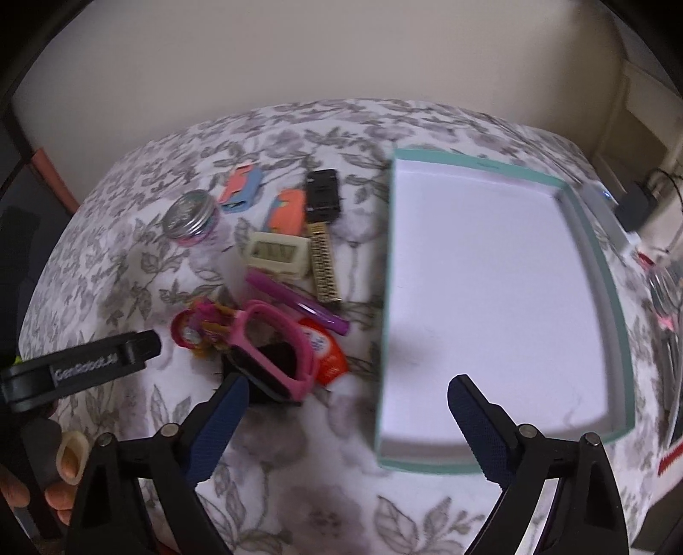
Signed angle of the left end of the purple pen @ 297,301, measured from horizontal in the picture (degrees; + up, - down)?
30
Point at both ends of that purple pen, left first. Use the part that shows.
247,272 and 348,330
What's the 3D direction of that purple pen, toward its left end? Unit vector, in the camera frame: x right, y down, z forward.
x=-0.85, y=-0.51, z=-0.11
